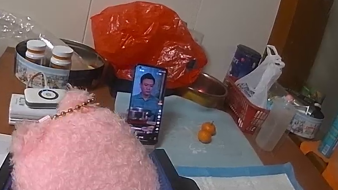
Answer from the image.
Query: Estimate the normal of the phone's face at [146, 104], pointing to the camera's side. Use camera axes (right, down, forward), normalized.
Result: [0.42, 0.04, -0.91]
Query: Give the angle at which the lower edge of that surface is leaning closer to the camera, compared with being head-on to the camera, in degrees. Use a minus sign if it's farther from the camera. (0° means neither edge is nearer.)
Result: -4
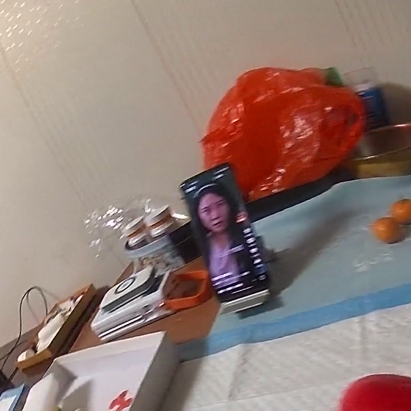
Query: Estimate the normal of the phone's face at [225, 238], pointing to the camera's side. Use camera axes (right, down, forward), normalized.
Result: [-0.44, -0.06, -0.90]
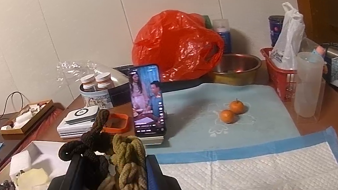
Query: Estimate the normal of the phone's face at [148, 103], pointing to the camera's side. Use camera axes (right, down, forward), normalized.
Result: [-0.12, -0.02, -0.99]
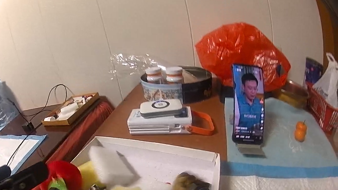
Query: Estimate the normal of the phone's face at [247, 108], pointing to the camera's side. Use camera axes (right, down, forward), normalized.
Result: [-0.17, -0.07, -0.98]
